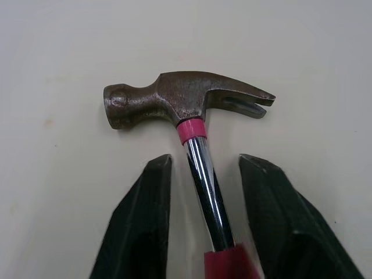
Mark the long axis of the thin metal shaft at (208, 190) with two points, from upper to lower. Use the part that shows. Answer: (193, 137) and (225, 249)
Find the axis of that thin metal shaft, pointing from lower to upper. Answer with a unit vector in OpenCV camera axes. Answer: x=-0.25, y=-0.91, z=0.32
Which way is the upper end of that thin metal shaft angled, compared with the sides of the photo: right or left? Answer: Left
